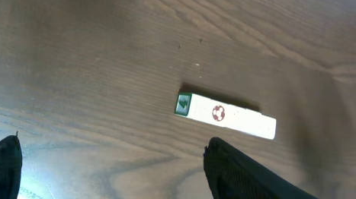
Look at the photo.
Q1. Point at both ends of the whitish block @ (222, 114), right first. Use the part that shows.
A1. (276, 129) and (176, 102)

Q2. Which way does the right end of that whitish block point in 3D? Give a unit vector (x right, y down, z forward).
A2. x=0.80, y=0.21, z=0.57

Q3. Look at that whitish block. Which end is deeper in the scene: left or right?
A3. The right end.

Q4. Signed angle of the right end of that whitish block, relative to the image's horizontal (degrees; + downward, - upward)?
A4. 15

